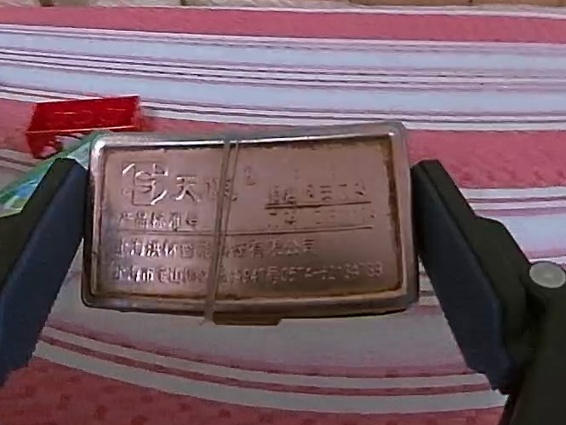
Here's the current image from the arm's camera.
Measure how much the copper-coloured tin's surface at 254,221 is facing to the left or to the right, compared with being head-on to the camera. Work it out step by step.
Normal (right, down, forward): x=-0.07, y=-0.26, z=-0.96
Result: 7° left.
